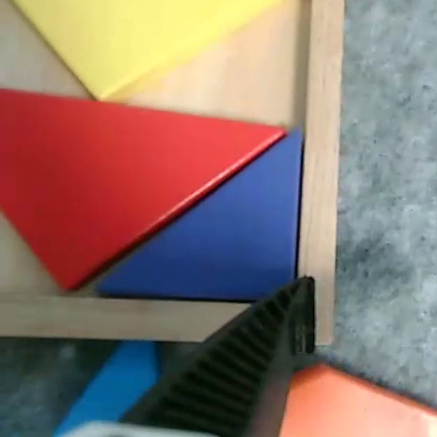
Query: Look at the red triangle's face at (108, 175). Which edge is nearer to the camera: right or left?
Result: The right edge.
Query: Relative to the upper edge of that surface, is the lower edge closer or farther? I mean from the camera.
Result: Closer.
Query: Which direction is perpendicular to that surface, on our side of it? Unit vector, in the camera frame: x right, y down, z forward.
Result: (-0.08, -0.15, -0.99)
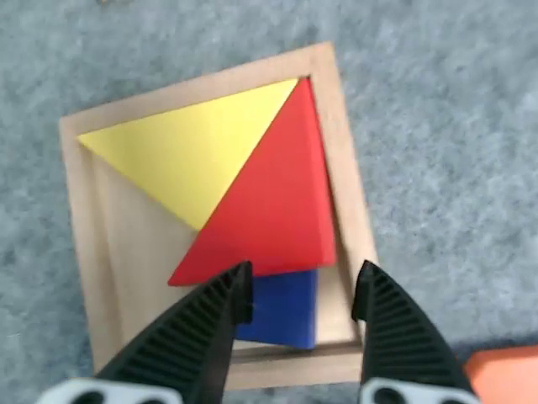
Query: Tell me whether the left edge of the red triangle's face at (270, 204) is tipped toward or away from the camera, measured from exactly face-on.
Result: Away from the camera.
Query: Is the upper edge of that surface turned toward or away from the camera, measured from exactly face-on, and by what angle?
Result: 4° away from the camera.
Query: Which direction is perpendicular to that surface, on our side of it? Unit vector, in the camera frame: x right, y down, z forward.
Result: (-0.32, -0.08, -0.95)
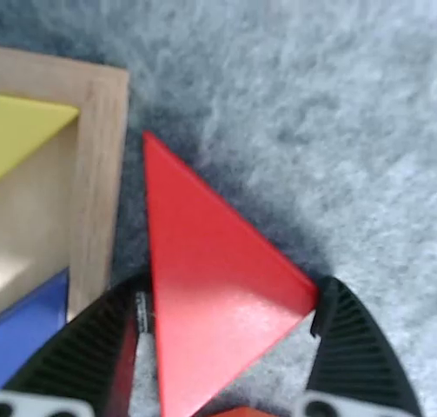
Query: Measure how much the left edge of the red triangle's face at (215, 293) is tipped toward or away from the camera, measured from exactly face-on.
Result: 2° toward the camera.
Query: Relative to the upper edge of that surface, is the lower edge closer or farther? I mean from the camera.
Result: Farther.
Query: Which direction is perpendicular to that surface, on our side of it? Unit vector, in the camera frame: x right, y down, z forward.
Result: (0.04, 0.30, -0.95)
